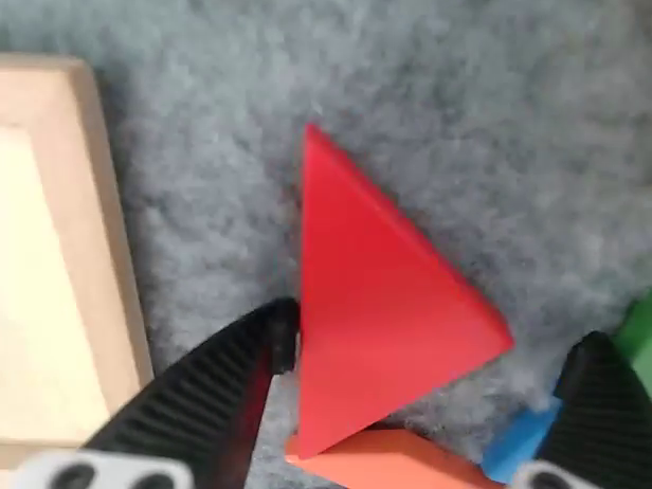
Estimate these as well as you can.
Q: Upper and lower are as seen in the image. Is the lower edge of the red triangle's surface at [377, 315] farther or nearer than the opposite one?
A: Farther
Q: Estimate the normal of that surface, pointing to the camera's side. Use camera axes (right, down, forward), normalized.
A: x=-0.11, y=0.50, z=-0.86
